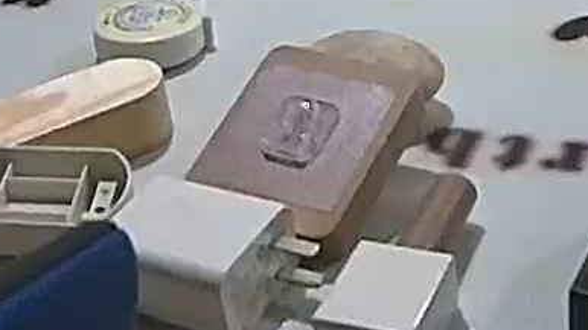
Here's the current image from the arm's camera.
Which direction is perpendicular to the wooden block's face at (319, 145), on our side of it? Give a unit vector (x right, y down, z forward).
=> x=-0.26, y=-0.63, z=-0.73
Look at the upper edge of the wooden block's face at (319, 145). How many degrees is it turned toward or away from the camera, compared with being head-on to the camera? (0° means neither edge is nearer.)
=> 41 degrees away
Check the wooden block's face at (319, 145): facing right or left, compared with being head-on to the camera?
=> left
